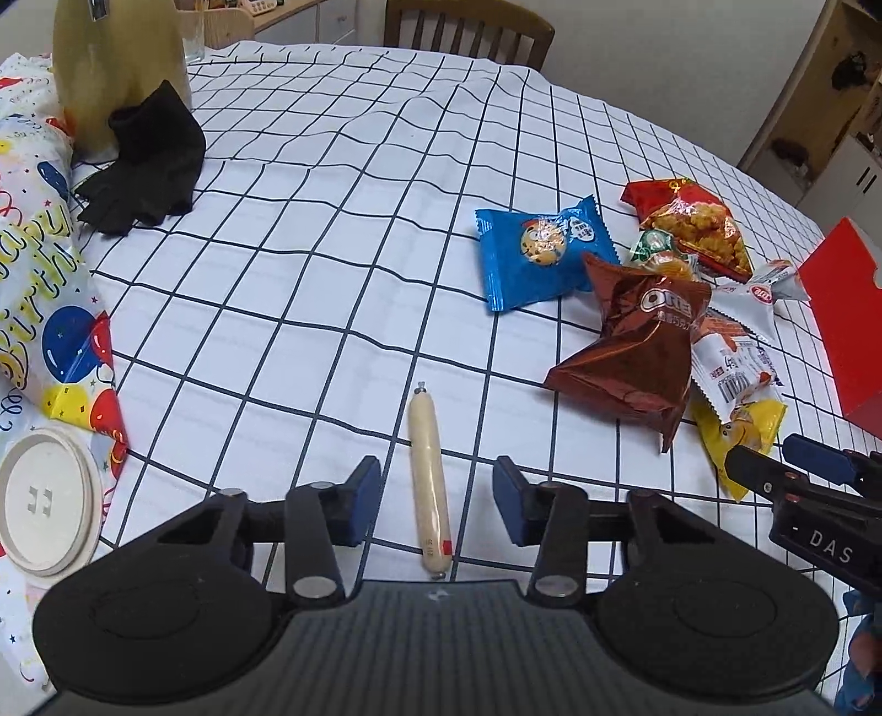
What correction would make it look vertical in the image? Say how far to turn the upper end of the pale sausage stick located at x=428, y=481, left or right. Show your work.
Ends: upper x=419, y=383; lower x=437, y=579
Result: Turn it right by 5°.
